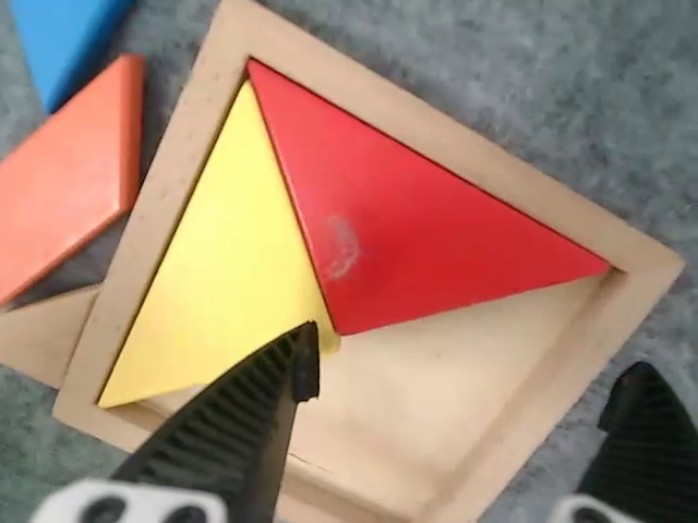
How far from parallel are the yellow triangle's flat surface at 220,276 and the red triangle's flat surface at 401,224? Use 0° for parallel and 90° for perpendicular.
3 degrees
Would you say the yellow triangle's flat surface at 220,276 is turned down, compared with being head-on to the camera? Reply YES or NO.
YES
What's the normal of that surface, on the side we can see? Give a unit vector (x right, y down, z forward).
[-0.03, 0.36, -0.93]
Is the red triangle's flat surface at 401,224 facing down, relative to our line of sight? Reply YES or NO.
YES
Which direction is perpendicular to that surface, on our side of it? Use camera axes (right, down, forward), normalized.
[-0.04, 0.30, -0.95]
